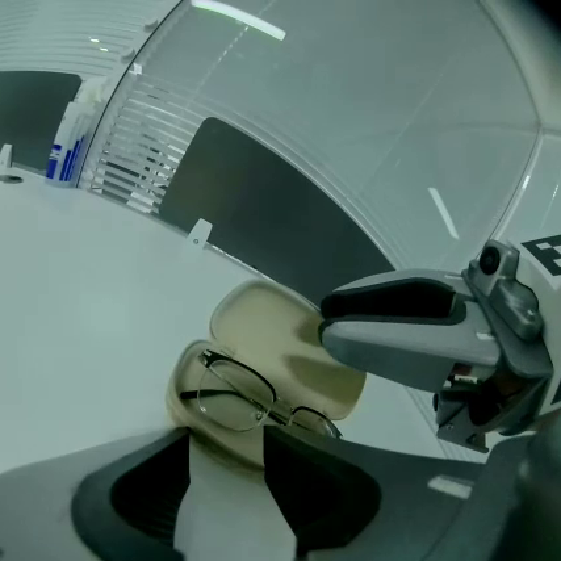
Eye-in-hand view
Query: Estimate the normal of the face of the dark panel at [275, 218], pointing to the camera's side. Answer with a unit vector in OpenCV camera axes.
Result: [0.26, 0.40, -0.88]
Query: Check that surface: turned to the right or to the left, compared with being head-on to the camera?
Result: To the right
